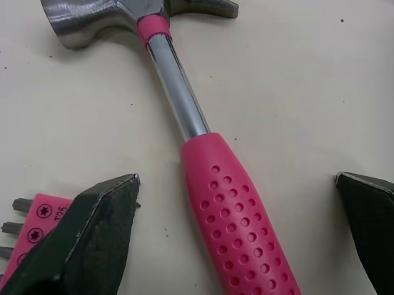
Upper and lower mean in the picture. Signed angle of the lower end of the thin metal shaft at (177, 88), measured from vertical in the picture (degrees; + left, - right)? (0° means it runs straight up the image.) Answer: -22
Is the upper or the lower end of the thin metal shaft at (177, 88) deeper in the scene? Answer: The upper end
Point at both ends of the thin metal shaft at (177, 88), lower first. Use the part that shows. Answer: (197, 136) and (155, 35)
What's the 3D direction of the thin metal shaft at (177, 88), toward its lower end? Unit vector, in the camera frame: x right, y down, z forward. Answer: (0.36, 0.89, -0.29)
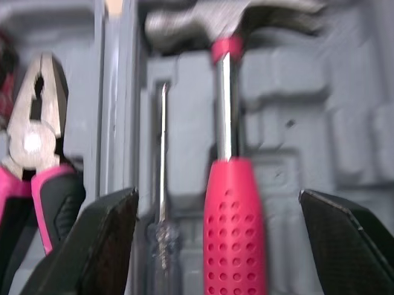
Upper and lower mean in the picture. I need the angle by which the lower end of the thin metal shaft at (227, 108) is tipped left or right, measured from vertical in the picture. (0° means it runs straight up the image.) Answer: 2° right
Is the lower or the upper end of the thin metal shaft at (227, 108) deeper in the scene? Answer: The upper end
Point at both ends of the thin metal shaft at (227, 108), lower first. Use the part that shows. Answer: (229, 160) and (225, 53)
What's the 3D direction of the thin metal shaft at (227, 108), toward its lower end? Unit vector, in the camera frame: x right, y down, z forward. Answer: (0.01, 0.97, -0.24)
